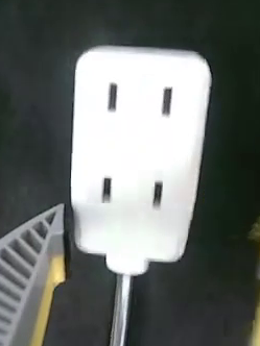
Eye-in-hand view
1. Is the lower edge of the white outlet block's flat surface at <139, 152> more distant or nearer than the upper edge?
More distant.
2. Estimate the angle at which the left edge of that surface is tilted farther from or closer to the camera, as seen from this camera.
Farther by 5 degrees.
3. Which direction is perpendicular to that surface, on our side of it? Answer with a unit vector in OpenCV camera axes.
x=-0.10, y=0.24, z=-0.97
